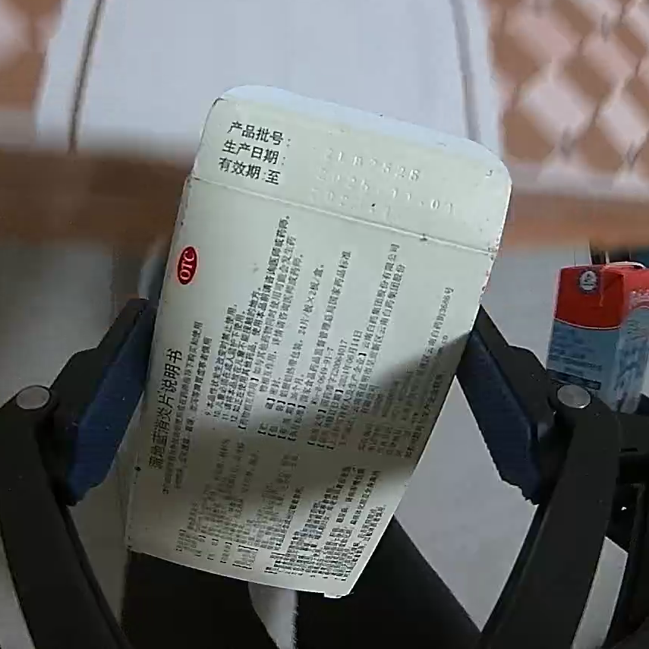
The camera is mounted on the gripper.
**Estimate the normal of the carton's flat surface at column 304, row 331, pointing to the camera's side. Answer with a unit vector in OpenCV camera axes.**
(0.07, 0.36, -0.93)

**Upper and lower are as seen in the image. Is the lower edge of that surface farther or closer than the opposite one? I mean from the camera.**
Farther.

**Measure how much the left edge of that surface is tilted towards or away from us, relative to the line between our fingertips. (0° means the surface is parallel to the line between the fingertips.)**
0 degrees.

